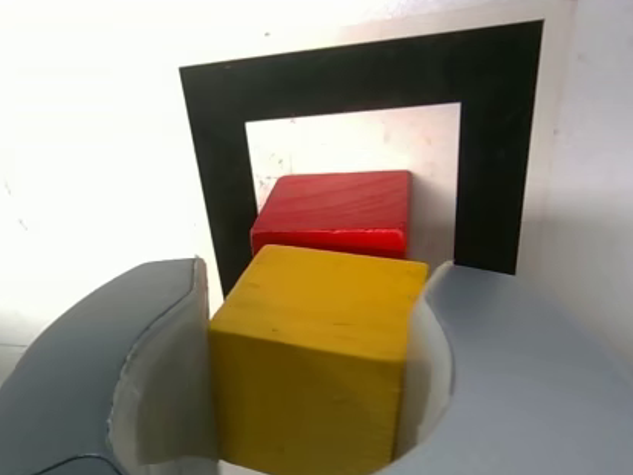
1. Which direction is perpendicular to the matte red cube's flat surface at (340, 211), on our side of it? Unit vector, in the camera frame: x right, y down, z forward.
[-0.07, -0.88, -0.47]
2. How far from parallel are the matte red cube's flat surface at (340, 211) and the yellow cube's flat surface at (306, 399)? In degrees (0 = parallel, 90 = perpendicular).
79 degrees
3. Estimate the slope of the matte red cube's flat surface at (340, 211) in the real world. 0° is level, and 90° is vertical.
89 degrees
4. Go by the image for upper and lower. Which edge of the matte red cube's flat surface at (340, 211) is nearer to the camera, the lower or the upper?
Lower
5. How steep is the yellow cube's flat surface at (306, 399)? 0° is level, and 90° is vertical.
9 degrees
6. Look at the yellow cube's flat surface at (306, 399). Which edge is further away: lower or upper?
Lower
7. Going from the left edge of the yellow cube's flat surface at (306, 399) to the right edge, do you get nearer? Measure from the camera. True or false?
True
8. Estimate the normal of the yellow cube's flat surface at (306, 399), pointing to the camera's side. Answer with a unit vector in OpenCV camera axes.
[-0.19, 0.31, -0.93]
